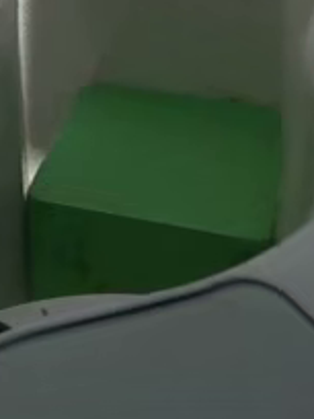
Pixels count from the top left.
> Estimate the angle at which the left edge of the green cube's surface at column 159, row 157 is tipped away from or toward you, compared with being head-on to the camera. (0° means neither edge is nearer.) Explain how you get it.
Normal (right, down, forward): (0.06, -0.79, -0.61)
Result: 6° toward
